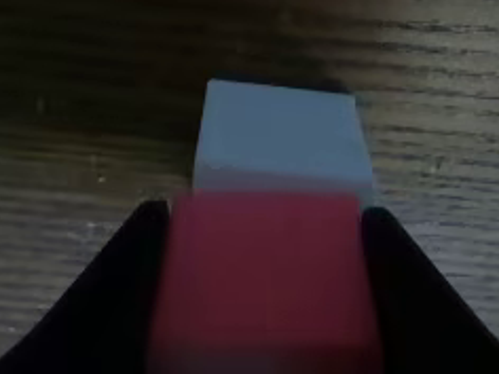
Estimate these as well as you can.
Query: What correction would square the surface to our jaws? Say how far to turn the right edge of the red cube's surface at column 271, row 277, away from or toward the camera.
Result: turn it toward the camera by 4°
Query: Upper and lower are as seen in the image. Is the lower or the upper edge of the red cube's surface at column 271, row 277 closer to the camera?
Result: lower
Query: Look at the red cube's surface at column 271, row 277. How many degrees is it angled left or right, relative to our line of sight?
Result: right by 5°
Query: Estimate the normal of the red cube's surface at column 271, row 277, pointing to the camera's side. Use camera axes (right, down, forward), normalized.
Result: x=0.04, y=-0.79, z=-0.61
